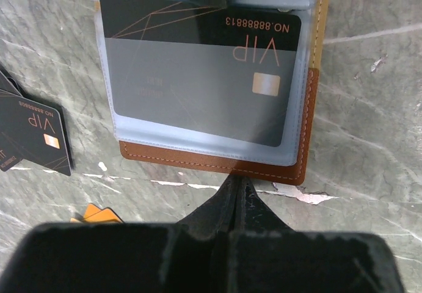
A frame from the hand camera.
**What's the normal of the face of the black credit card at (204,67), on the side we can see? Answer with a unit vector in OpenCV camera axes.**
(-0.32, 0.46, -0.83)

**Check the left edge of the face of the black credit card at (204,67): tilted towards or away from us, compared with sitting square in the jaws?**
Away

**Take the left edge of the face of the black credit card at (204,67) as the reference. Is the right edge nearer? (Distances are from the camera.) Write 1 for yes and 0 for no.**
1

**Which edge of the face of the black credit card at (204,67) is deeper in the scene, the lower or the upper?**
Lower

